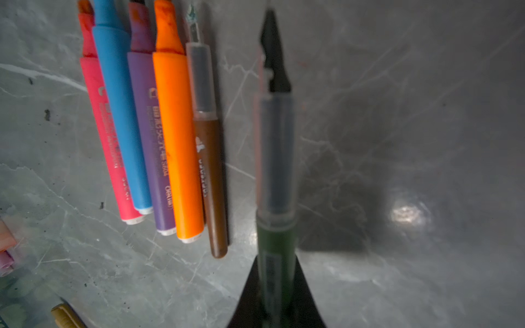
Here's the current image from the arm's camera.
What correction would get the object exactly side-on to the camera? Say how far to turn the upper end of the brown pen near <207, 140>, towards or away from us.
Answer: turn it 17° away from us
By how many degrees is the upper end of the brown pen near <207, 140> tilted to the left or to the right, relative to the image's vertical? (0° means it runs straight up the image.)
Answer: 6° left
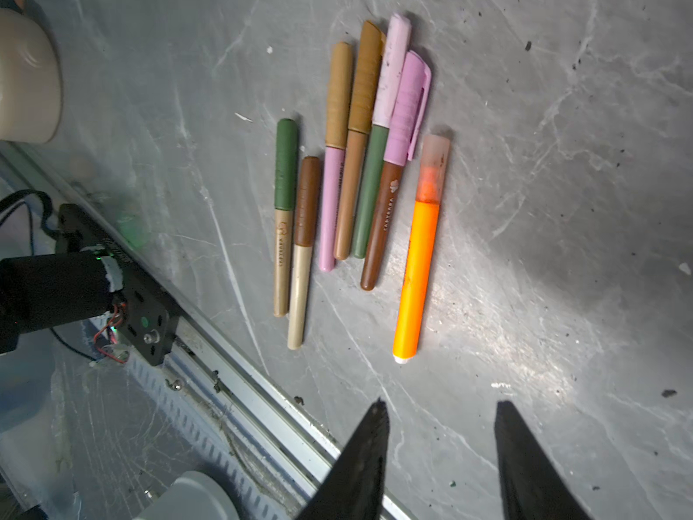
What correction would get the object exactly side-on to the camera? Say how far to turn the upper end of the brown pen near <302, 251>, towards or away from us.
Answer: turn it 20° away from us
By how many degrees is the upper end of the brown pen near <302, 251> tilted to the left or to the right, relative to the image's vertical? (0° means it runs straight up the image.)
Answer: 5° right
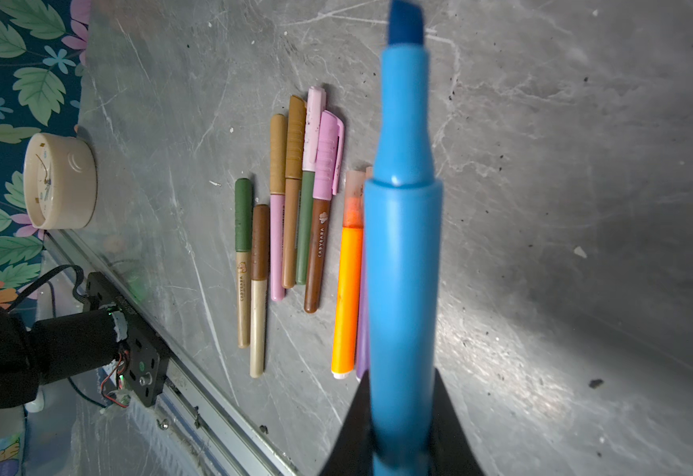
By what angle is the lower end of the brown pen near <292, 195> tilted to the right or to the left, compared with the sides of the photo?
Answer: 3° left
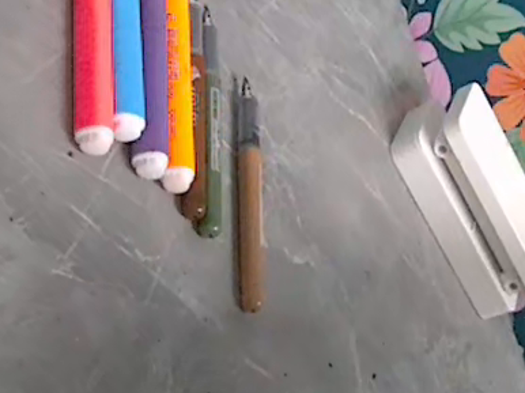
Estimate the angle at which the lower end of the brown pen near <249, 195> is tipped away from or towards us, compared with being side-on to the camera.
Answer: 33° towards
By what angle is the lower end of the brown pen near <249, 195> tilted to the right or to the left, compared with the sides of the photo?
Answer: 1° right
